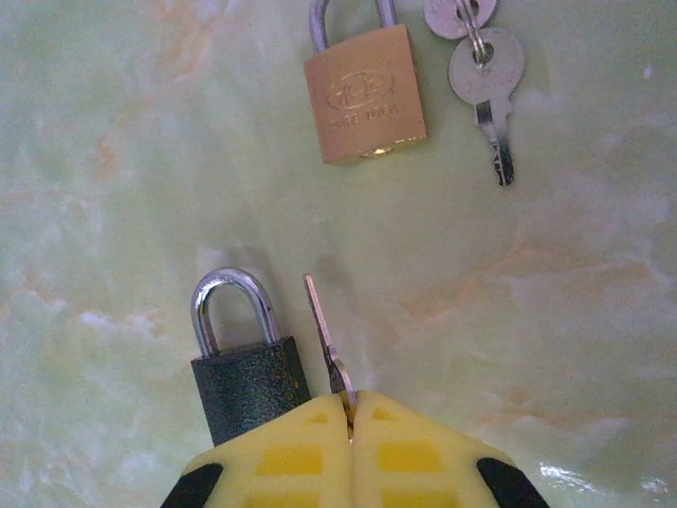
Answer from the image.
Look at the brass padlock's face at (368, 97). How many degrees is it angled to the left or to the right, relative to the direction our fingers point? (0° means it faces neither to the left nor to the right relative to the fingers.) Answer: Left by 23°.
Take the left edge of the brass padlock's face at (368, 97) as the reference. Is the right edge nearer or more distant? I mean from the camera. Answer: Nearer.
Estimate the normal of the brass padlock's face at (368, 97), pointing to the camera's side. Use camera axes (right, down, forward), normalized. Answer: x=-0.39, y=0.13, z=-0.91
